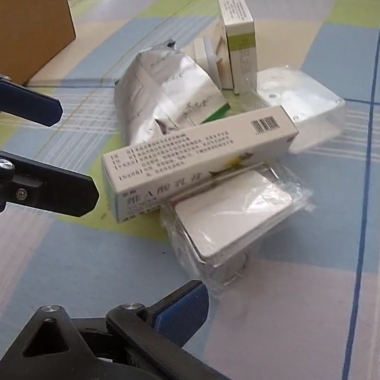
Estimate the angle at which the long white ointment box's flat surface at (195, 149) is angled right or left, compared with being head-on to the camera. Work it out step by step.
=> Normal (right, down, forward): (0.14, -0.51, -0.85)
Result: 11° right
